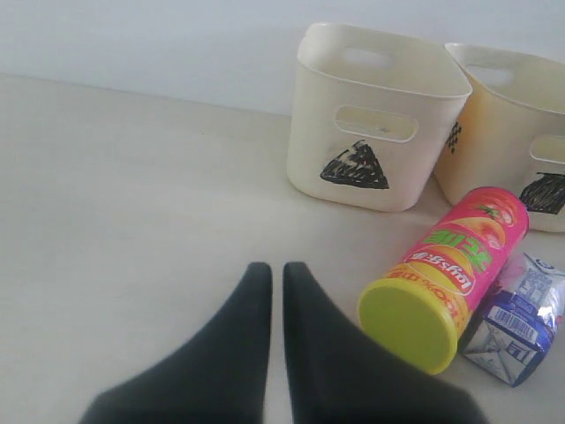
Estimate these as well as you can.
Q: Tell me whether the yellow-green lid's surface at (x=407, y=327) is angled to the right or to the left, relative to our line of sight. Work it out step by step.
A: Normal (right, down, forward): x=-0.61, y=0.37, z=-0.69
Result: left
